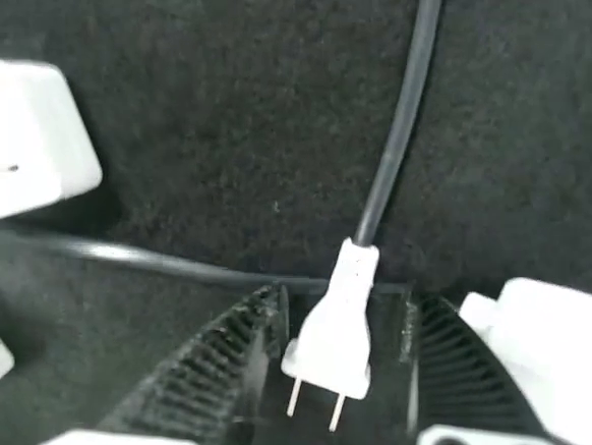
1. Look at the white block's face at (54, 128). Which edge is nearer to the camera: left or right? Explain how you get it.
Normal (right, down, forward): (0.93, -0.19, -0.31)
Result: left
